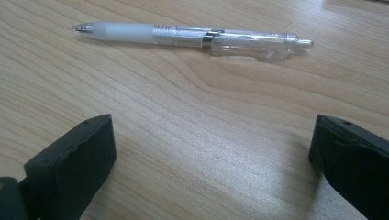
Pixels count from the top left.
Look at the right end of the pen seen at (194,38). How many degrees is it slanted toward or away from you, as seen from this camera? Toward me by 5 degrees.
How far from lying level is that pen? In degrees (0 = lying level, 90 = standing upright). 1 degree.
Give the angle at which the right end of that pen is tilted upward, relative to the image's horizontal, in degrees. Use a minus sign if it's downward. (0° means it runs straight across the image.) -6
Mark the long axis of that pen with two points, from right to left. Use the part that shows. (310,51) and (73,26)
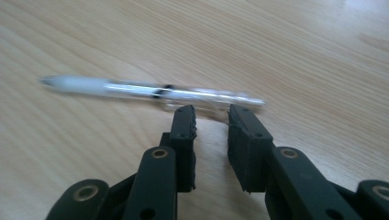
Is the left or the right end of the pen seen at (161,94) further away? The left end.
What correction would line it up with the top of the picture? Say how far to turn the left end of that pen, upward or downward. Turn it downward by 6 degrees.
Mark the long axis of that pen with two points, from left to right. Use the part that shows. (40,80) and (263,105)
